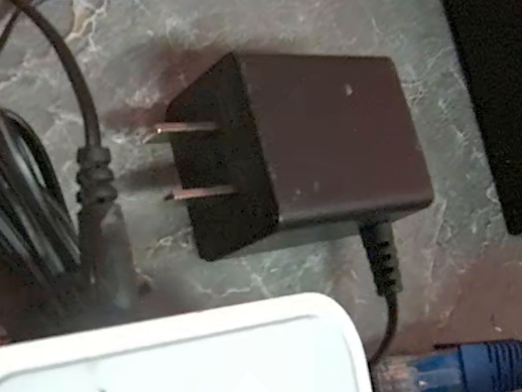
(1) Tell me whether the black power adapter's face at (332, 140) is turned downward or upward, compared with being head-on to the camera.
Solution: up
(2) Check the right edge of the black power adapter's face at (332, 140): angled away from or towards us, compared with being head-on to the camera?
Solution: away
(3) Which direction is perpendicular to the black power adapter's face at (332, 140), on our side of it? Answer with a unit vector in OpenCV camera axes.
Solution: [0.63, -0.32, -0.71]
